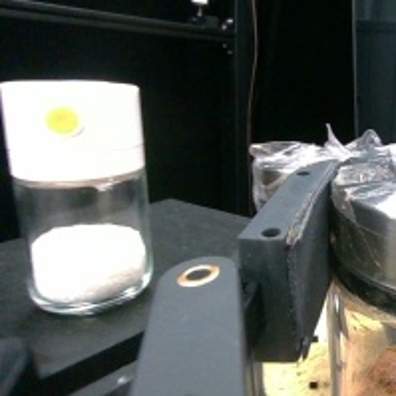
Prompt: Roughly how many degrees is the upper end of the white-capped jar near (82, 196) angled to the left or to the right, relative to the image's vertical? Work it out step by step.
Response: Ends: upper (74, 80); lower (89, 313)
Result: 4 deg left

